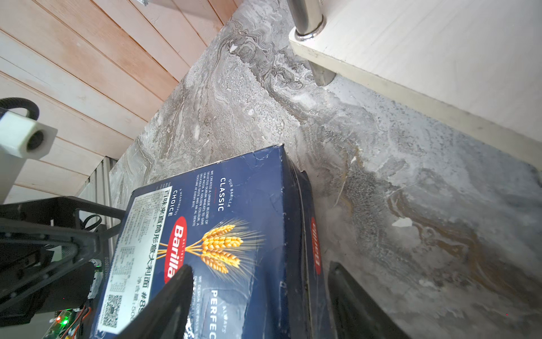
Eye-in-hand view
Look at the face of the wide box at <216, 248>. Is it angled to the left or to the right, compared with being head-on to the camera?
left
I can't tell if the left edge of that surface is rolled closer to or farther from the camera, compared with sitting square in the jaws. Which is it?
farther
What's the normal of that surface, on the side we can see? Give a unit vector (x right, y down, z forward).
x=-0.41, y=-0.39, z=-0.82
